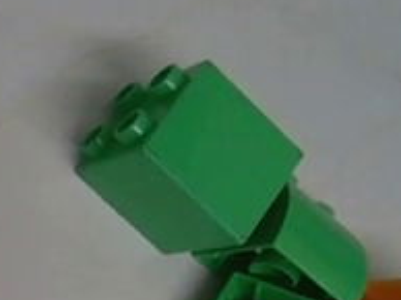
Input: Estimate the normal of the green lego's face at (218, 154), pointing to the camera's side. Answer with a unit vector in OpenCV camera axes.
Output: x=0.61, y=-0.19, z=-0.77
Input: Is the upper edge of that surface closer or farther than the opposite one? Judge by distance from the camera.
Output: Farther.
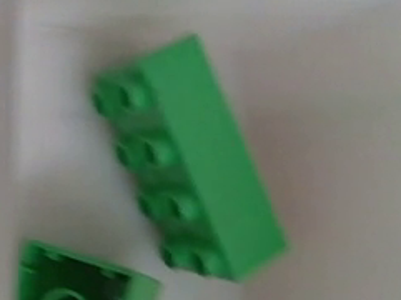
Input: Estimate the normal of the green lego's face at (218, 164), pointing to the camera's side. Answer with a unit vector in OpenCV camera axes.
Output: x=0.53, y=-0.04, z=-0.85
